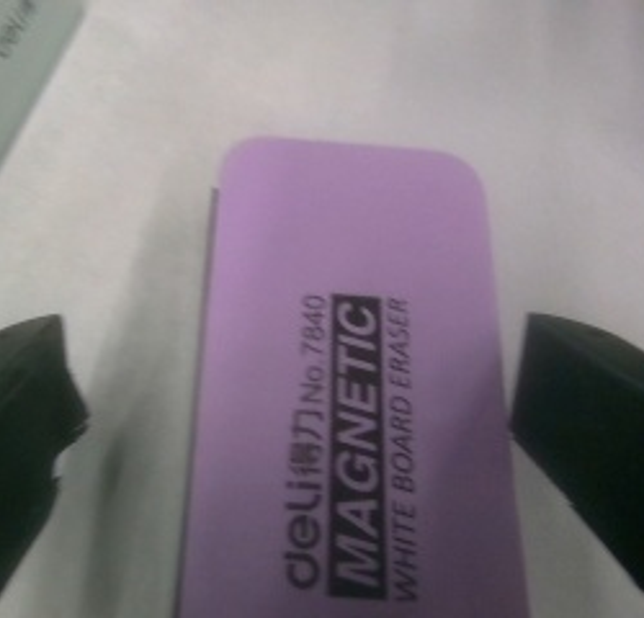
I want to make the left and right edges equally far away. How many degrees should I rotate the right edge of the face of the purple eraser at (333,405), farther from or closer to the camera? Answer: turn it closer to the camera by 13°
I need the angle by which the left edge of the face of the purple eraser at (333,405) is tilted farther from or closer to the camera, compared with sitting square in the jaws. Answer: closer by 4°
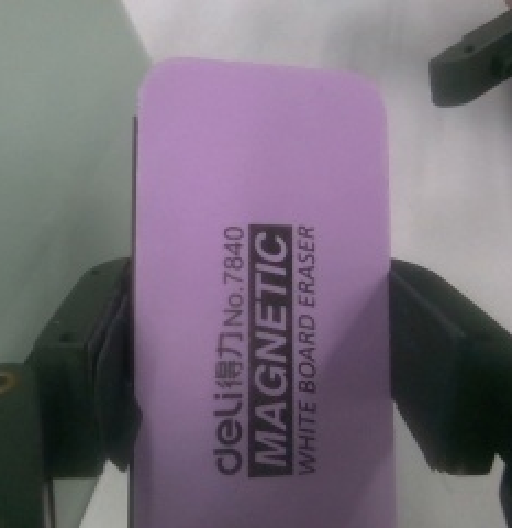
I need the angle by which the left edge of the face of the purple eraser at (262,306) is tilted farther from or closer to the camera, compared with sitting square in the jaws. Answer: closer by 9°
